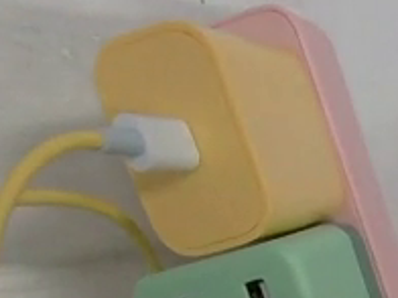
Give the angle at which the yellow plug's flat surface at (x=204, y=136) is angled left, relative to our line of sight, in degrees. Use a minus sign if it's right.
23

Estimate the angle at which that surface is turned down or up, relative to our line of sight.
4 deg up

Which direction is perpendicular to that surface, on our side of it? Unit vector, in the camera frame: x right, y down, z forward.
x=-0.40, y=-0.05, z=-0.91

